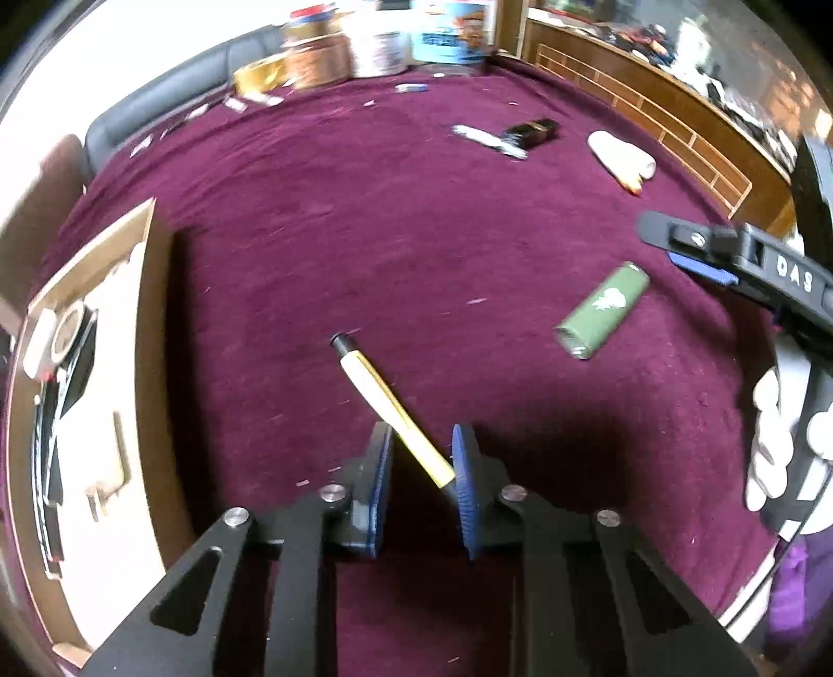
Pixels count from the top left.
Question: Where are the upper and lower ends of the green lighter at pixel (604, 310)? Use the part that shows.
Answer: (640, 267) and (566, 351)

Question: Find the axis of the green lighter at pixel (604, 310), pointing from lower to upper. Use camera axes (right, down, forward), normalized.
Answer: (0.78, -0.59, 0.22)

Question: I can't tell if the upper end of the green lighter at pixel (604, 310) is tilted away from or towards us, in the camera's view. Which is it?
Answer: away

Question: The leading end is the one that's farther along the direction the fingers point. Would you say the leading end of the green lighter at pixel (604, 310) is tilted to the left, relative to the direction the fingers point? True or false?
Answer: false

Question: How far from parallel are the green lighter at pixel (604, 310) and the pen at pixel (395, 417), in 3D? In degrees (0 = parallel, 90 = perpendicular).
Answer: 90°

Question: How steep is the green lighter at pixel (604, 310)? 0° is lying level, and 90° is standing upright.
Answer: 4°

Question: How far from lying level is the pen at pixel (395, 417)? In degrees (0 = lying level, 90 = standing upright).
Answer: 0°

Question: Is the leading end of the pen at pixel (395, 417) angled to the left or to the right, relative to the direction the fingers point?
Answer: left

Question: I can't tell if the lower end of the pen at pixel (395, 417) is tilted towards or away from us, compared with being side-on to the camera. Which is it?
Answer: towards

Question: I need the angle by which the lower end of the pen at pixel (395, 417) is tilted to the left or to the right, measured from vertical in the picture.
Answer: 39° right

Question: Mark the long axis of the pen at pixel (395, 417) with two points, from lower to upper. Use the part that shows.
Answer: (461, 495) and (332, 335)

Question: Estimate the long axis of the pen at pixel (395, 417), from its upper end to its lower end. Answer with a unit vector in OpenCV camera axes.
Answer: (0.63, 0.70, -0.35)

